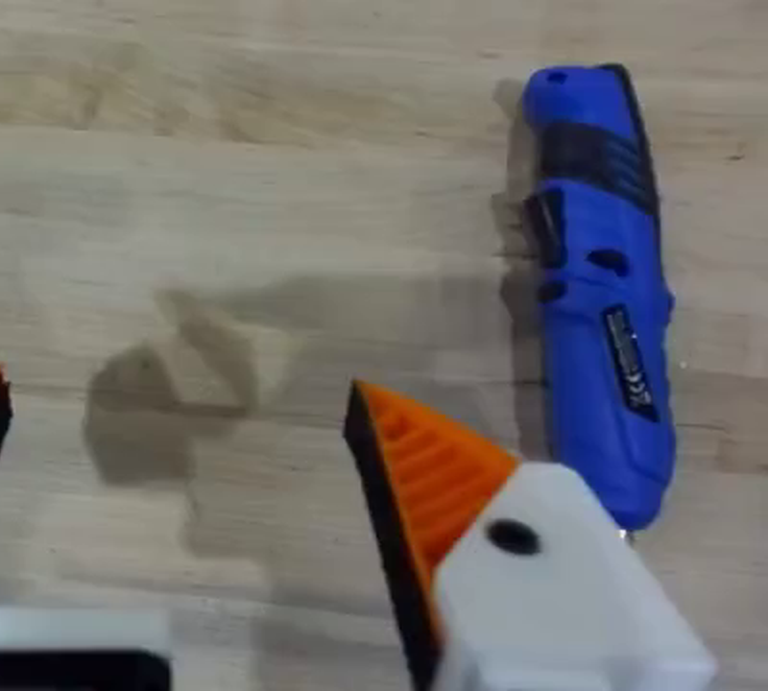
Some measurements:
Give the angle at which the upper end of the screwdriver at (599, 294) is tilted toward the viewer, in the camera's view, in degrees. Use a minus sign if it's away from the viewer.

-4

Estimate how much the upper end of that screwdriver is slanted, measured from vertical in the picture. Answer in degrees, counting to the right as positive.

-4

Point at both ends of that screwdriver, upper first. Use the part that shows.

(583, 59) and (615, 528)

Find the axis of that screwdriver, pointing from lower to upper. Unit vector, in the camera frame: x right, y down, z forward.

(-0.05, -1.00, 0.02)

